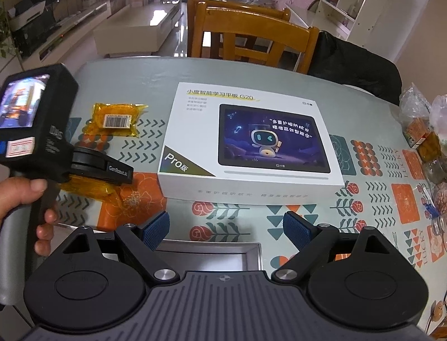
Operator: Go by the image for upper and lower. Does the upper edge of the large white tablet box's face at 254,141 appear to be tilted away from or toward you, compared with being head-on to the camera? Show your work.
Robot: Normal (right, down, forward): (0.13, -0.50, -0.86)
Result: away
